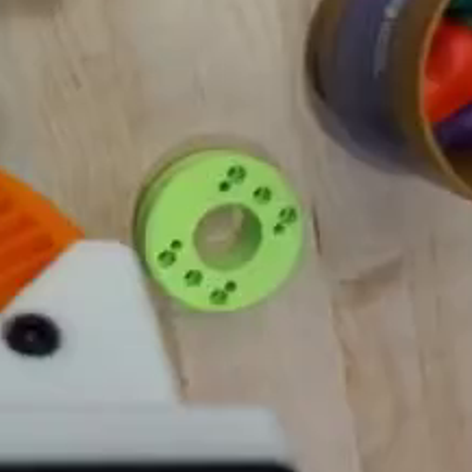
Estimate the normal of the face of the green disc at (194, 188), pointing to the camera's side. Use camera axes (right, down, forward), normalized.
[0.44, 0.30, -0.85]
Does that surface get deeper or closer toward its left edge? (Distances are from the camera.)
closer
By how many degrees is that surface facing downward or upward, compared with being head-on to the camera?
16° downward
